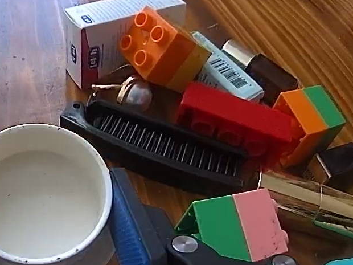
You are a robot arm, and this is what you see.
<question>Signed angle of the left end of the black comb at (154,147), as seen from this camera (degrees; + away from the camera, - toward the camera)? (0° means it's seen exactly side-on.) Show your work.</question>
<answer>Ends: left (63,108); right (244,186)
Axis, right to left (right, down, forward): x=-0.92, y=-0.39, z=0.02
Result: 4</answer>
